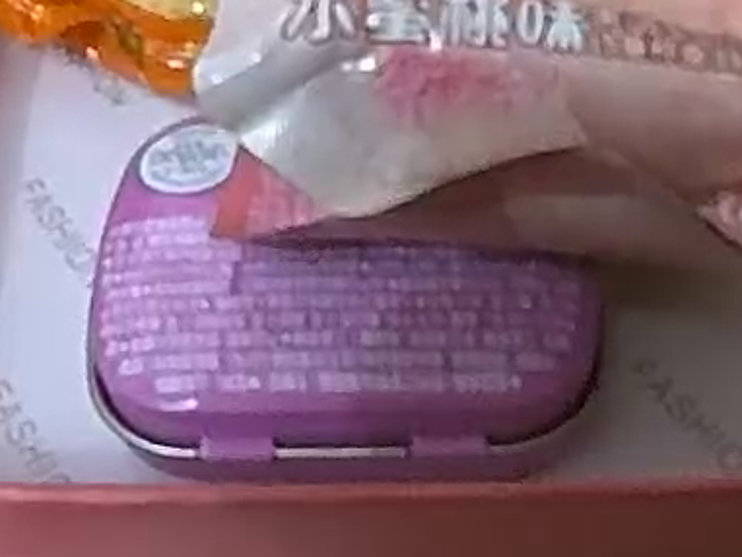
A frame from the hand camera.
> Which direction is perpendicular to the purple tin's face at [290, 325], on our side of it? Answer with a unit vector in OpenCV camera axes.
[-0.03, -0.59, -0.80]
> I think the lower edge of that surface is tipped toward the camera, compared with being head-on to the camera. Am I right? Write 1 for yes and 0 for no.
1
